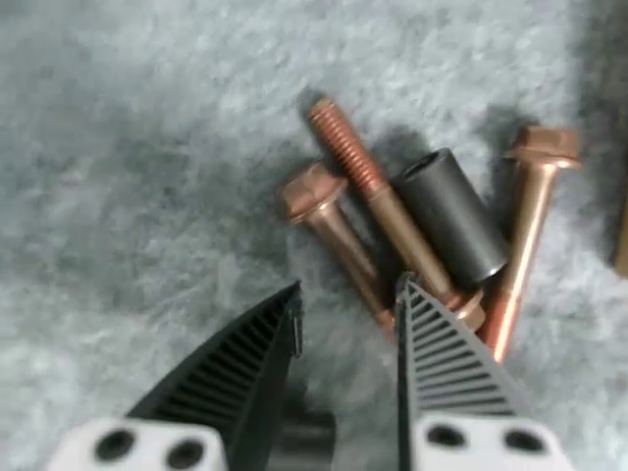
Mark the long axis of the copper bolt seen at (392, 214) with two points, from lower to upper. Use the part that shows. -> (470, 333) and (318, 100)
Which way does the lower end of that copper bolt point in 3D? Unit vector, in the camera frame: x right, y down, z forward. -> (0.55, 0.84, 0.02)
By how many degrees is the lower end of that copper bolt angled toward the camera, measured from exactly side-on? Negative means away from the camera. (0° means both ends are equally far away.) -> -5
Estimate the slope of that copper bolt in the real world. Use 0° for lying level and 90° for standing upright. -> 7 degrees
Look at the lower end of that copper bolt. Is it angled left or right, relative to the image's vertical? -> right
